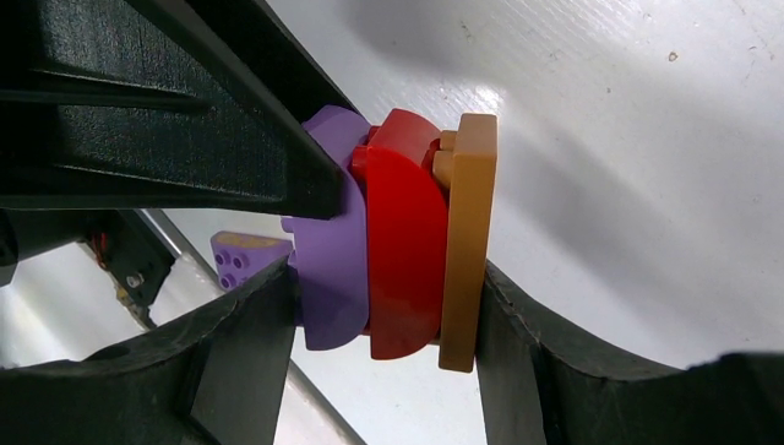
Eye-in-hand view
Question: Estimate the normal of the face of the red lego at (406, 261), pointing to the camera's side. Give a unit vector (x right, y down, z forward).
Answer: [-0.14, 0.48, -0.87]

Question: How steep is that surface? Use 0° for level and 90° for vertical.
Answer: 24 deg

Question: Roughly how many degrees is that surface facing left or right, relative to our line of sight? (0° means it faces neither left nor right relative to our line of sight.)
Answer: Left by 8 deg

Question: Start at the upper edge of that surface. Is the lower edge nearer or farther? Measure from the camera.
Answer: Farther

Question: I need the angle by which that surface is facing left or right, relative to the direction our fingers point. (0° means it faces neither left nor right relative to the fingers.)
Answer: Left by 7 deg

